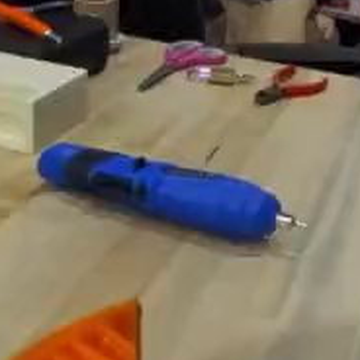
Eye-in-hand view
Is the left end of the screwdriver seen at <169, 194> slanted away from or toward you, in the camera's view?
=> away from me
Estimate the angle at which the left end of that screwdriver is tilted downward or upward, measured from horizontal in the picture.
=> 15 degrees upward
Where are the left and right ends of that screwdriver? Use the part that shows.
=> <36, 159> and <303, 229>
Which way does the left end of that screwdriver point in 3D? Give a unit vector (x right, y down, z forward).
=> [-0.91, -0.23, 0.34]
